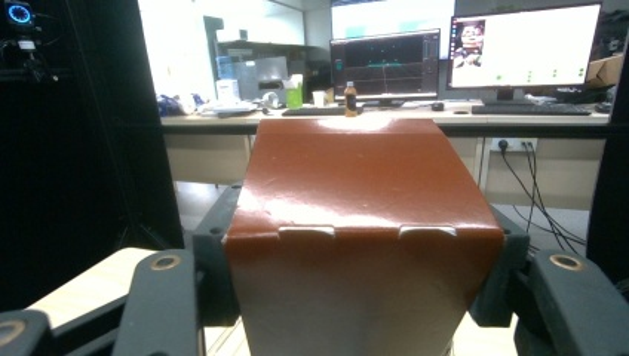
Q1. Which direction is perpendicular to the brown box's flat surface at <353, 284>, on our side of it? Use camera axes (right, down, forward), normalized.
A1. x=0.03, y=0.55, z=-0.83

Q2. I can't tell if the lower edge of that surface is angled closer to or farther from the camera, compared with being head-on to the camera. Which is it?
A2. Farther

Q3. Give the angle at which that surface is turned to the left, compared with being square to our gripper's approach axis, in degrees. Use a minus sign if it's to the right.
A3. -2

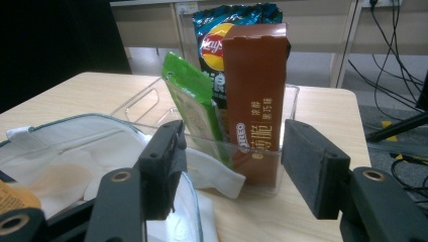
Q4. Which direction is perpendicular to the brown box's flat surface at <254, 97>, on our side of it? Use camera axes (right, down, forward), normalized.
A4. x=-0.27, y=0.59, z=-0.76

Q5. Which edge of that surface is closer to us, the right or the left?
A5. Right

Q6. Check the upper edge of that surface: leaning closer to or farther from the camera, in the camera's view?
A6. Closer

